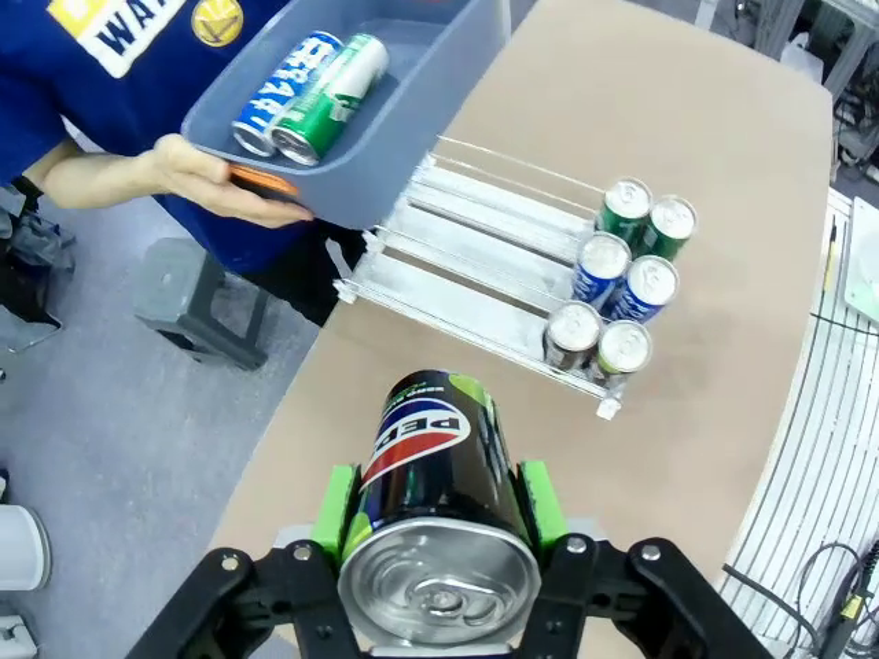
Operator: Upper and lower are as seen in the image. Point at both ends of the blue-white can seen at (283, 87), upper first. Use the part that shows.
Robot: (329, 32) and (239, 145)
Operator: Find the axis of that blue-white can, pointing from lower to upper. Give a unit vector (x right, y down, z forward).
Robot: (0.48, -0.86, 0.14)
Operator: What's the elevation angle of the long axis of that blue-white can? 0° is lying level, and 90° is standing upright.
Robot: 3°
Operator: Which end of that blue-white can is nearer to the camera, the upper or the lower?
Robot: the lower end
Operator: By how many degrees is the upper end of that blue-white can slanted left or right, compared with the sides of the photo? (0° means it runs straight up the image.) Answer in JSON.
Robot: {"direction": "right", "degrees": 39}
